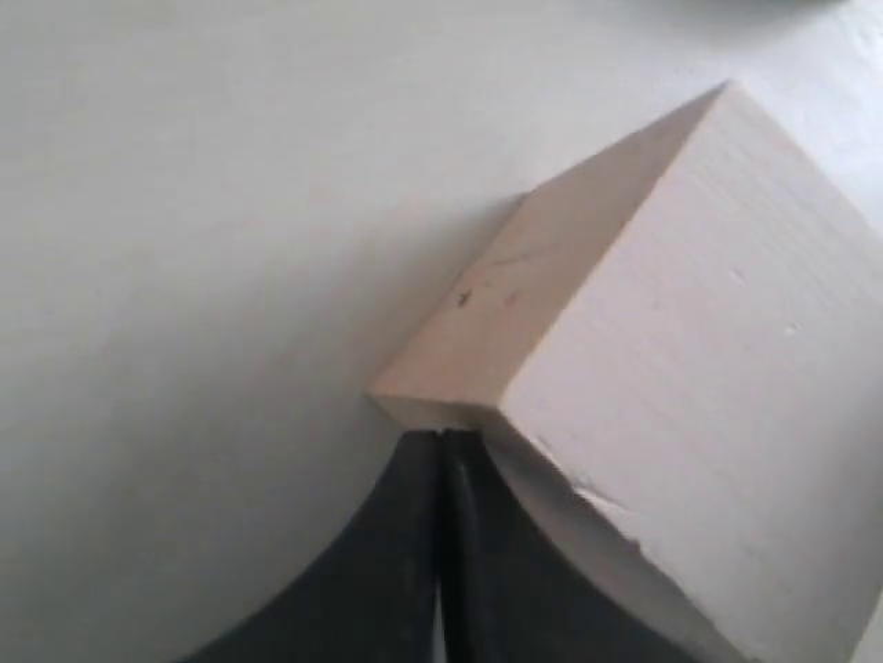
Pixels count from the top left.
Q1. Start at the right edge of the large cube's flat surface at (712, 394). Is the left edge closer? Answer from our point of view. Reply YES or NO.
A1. YES

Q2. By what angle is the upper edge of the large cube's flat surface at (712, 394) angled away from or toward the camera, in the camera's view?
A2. 1 deg away.

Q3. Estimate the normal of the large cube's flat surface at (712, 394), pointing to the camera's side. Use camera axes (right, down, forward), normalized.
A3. x=0.36, y=-0.08, z=-0.93

